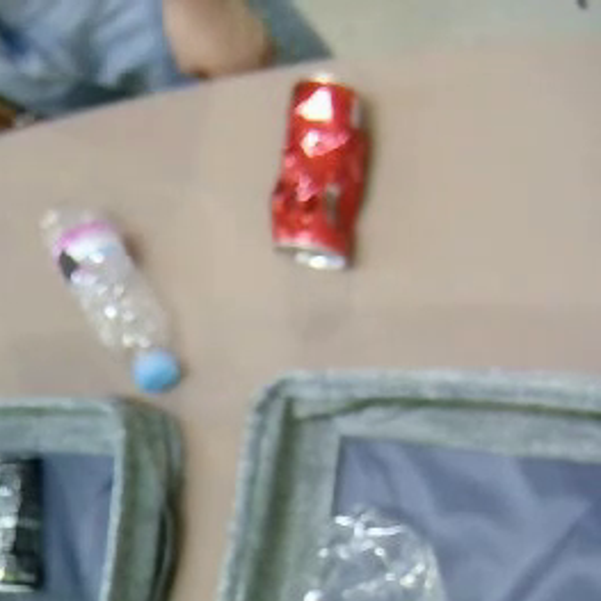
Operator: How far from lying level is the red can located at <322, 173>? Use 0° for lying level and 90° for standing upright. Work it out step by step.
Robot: Ends: lower <310, 267>; upper <331, 79>
Axis, upper to lower (right, down, forward): (-0.20, 0.97, -0.12)
Up: (-0.39, -0.29, -0.87)
Result: 6°.
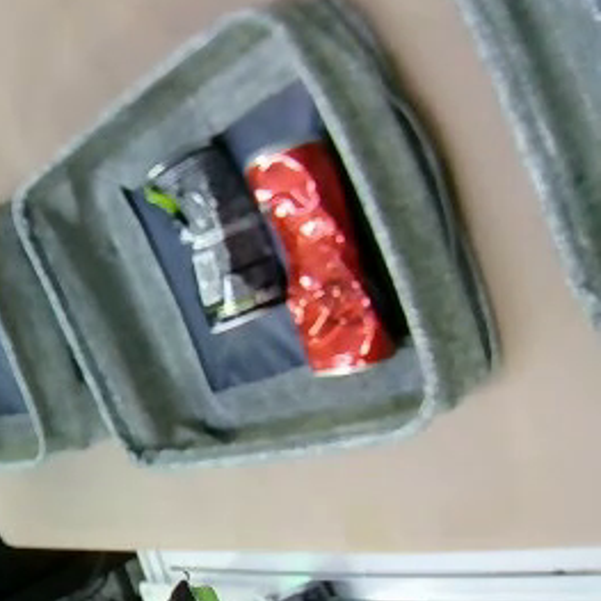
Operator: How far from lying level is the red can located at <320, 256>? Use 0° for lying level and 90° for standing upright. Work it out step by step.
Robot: Ends: upper <283, 144>; lower <351, 371>
Axis, lower to upper (right, down, forward): (-0.28, -0.95, -0.13)
Up: (-0.61, 0.31, -0.73)
Result: 2°.
